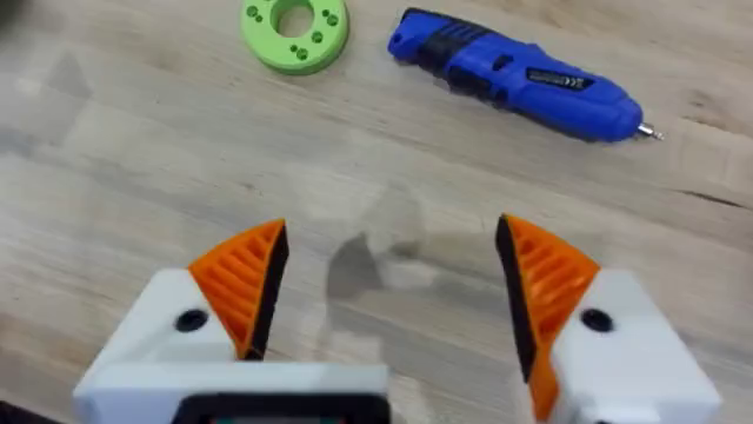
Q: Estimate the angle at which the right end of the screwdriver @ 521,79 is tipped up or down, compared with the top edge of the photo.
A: Down by 23°
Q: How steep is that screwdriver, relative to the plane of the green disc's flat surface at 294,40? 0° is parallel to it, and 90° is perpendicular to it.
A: 4°
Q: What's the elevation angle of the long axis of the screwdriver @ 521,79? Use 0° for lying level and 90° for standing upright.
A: 4°
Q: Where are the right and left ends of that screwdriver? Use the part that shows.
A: 661,140 and 395,25
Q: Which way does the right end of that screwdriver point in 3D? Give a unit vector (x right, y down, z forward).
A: (0.89, 0.44, -0.14)
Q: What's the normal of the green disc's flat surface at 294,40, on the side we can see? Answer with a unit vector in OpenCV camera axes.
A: (-0.06, -0.05, -1.00)
